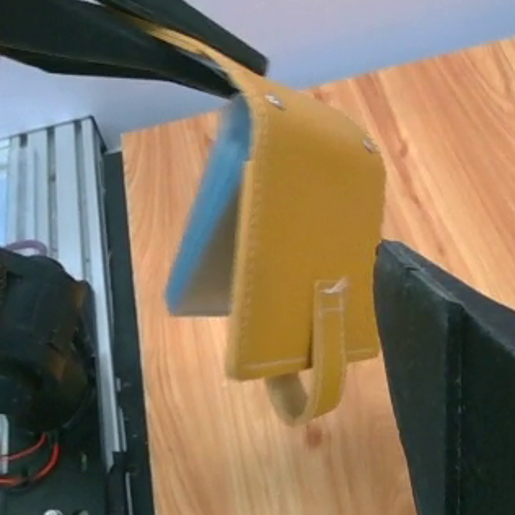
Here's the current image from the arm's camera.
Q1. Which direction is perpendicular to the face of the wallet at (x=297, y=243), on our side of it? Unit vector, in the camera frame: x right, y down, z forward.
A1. (0.73, 0.10, -0.67)

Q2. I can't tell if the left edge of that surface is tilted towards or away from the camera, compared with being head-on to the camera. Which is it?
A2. towards the camera

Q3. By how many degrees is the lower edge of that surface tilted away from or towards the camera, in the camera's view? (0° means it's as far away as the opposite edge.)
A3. 8° away from the camera

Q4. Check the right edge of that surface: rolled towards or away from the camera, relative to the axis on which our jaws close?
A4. away from the camera

